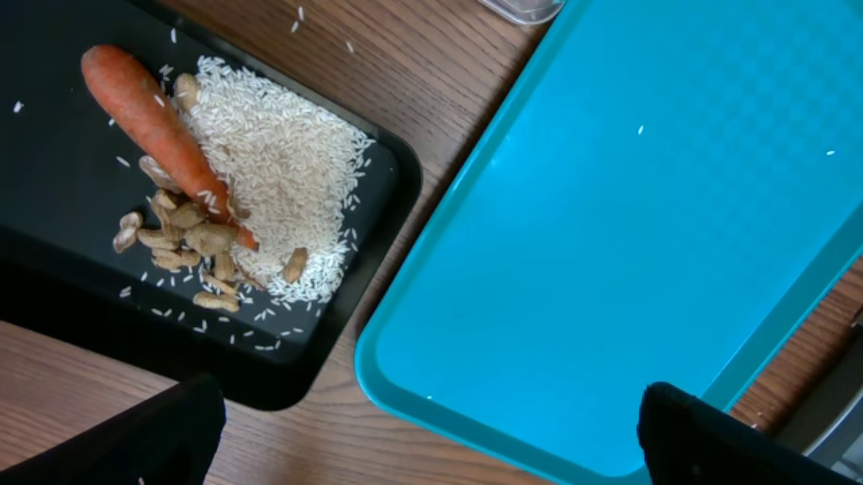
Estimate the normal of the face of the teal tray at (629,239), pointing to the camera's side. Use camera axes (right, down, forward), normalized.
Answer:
[0.15, 0.29, -0.95]
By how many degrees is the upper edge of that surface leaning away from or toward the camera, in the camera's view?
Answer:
20 degrees toward
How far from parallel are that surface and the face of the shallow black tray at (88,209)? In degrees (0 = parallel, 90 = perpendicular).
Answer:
1 degree
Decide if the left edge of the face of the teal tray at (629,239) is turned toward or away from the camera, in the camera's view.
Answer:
toward
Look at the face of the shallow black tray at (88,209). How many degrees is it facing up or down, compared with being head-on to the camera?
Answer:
16 degrees down
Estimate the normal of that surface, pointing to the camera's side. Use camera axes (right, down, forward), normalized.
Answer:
[0.13, 0.29, -0.95]
